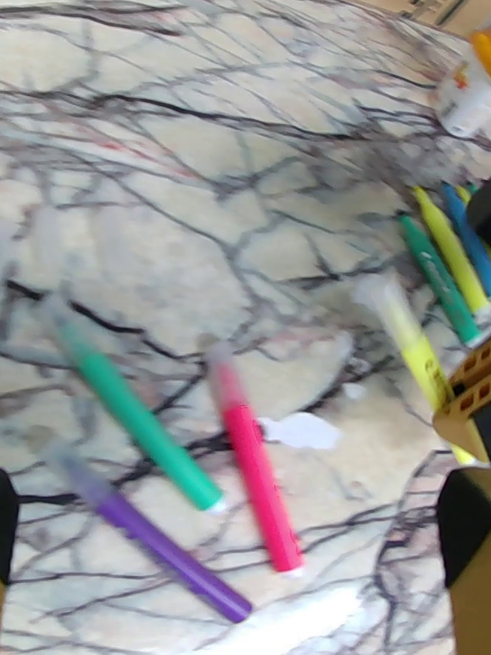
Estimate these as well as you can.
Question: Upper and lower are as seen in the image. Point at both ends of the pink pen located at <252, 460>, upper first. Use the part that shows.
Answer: <213, 343> and <292, 571>

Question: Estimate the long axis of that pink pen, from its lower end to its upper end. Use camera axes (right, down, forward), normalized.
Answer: x=-0.32, y=-0.91, z=0.26

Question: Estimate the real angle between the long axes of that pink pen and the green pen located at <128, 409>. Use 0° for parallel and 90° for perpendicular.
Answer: 26 deg

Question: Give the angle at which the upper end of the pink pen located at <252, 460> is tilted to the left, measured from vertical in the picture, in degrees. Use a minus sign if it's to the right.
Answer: 19

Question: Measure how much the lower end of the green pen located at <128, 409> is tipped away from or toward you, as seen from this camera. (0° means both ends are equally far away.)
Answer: 3 deg toward me

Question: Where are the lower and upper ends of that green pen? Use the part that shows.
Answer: <221, 511> and <42, 300>

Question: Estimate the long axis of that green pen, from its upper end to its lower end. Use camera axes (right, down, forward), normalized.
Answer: x=0.66, y=0.75, z=-0.03

